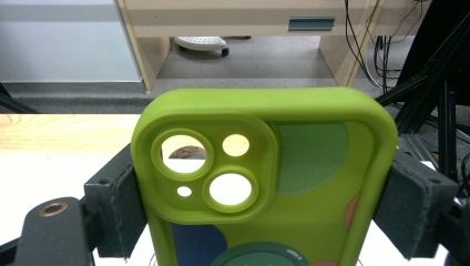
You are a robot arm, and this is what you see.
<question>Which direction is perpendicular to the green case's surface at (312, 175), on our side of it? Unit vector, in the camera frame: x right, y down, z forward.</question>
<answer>(0.03, 0.43, -0.90)</answer>
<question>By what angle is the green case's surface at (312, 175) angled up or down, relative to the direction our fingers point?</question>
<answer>down by 7°</answer>
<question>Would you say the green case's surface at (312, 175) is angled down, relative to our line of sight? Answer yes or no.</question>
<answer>yes</answer>
